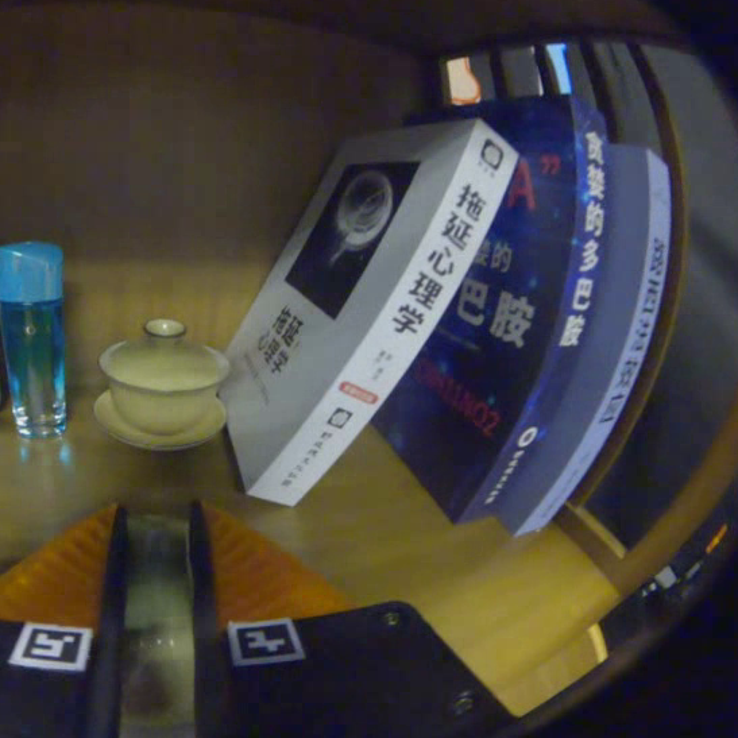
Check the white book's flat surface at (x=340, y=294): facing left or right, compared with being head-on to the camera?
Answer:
left
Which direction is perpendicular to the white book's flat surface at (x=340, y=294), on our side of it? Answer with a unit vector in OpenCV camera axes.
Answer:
(-0.72, -0.36, -0.59)
